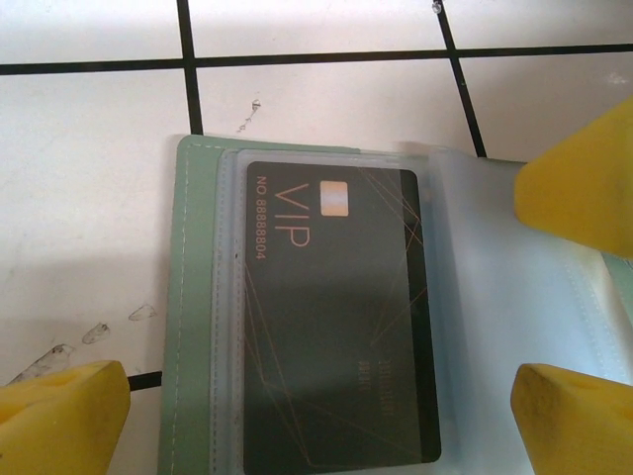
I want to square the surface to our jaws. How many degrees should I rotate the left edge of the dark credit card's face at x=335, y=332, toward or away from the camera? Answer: Turn it 10° away from the camera.
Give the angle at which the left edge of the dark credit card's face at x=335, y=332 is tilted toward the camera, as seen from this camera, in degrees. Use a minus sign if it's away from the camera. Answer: 13
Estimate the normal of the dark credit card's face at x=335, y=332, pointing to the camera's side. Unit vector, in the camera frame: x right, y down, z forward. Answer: x=0.17, y=-0.26, z=-0.95
